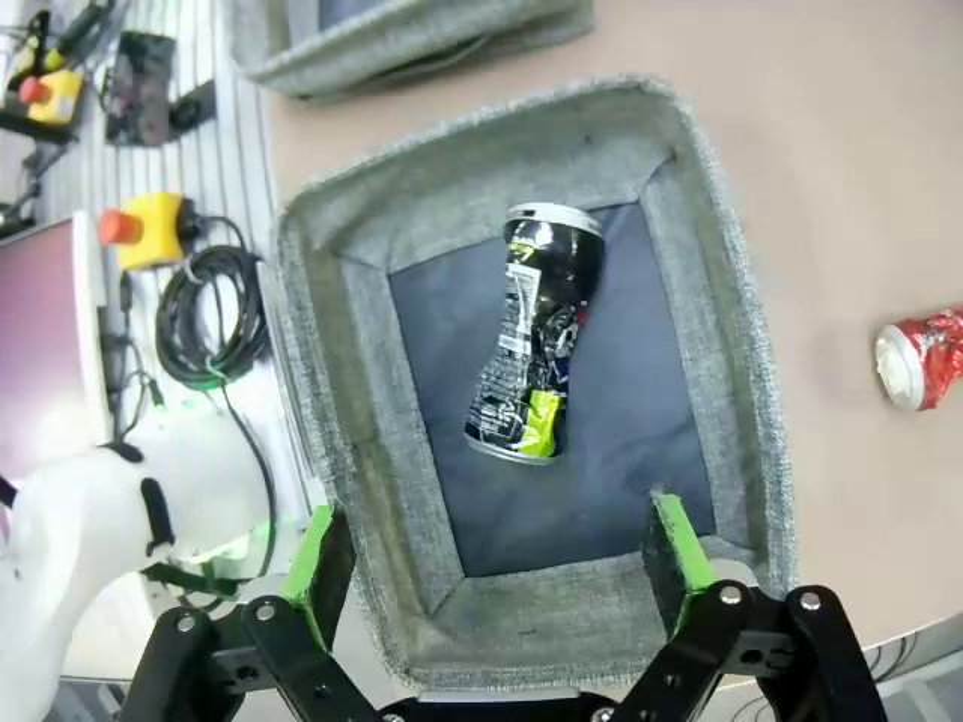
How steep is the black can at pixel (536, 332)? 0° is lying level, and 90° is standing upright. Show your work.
Ends: upper (566, 206); lower (505, 458)
Axis, lower to upper (right, down, forward): x=0.22, y=-0.96, z=-0.14
Up: x=-0.22, y=0.04, z=-0.98
Result: 3 deg
